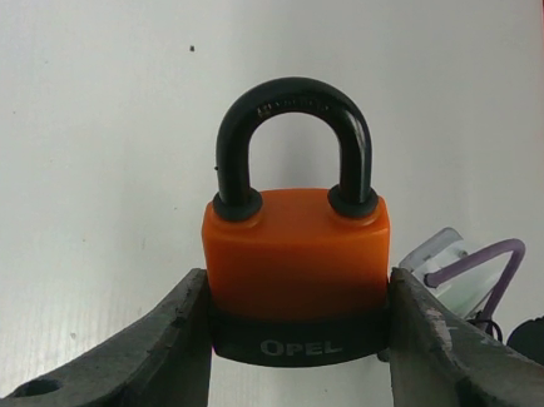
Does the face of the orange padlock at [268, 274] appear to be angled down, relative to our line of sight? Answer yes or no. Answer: Yes
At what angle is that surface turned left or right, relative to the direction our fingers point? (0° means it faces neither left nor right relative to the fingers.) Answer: 0 degrees
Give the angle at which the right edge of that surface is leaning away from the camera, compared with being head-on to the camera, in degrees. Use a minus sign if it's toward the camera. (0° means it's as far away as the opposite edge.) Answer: -5
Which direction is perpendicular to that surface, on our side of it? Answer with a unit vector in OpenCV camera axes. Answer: x=-0.06, y=0.44, z=-0.90
